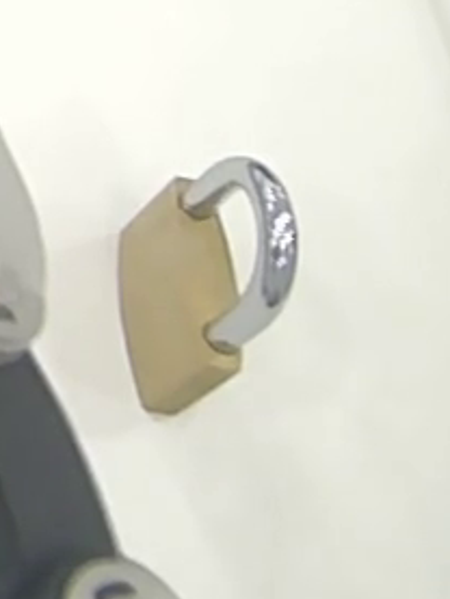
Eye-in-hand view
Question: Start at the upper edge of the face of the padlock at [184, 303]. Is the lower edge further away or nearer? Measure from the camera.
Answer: Nearer

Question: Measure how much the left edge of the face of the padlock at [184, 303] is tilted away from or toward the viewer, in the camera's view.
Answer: 58° away

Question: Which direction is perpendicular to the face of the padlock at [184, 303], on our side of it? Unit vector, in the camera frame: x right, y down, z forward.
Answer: (-0.83, -0.11, -0.55)

